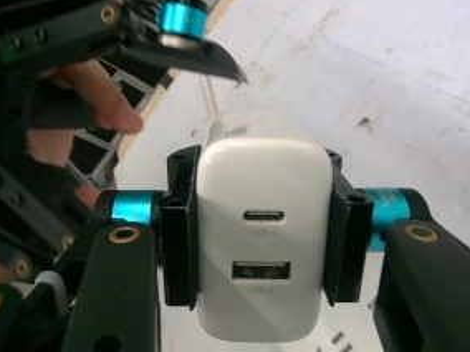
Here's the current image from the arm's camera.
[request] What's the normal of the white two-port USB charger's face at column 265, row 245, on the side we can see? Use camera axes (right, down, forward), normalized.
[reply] [0.03, 0.29, -0.96]
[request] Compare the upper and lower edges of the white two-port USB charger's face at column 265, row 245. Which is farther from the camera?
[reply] lower
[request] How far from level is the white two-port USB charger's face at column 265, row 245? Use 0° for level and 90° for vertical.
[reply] 61 degrees
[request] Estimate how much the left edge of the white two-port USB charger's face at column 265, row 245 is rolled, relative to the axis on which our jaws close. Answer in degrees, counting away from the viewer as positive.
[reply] 2
